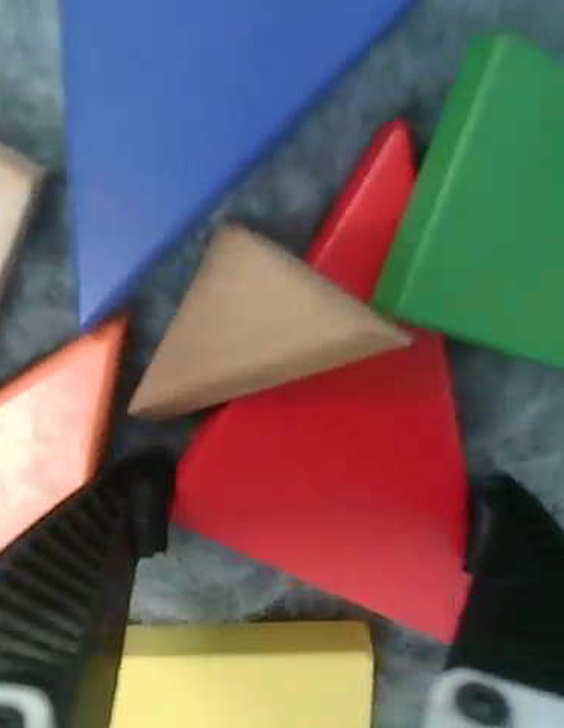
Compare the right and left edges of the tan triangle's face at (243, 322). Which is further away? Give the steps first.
Normal (right, down, forward): [-0.67, -0.12, -0.73]
Result: Left.
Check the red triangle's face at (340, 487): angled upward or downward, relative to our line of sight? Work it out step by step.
Normal (right, down, forward): [0.10, 0.35, -0.93]
Result: Down.
